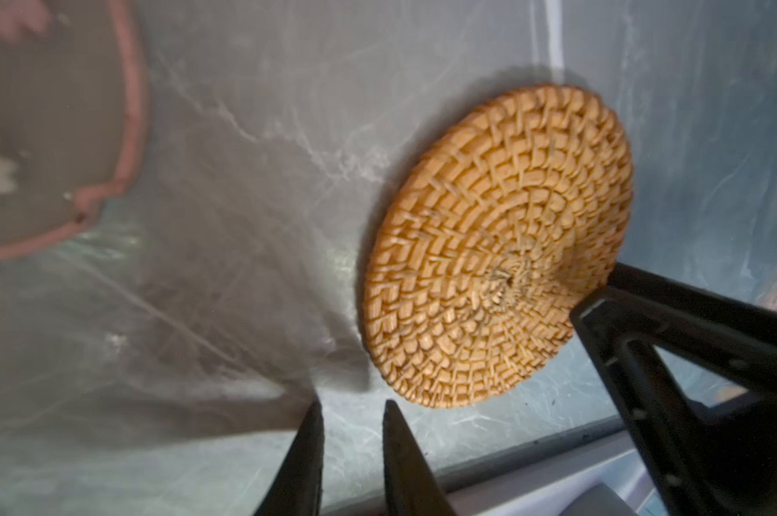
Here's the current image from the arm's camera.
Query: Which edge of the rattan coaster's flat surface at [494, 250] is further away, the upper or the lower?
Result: The lower edge.
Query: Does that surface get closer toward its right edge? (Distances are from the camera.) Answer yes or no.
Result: No.
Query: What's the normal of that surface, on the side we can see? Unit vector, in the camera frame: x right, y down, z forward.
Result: x=0.43, y=0.38, z=-0.82
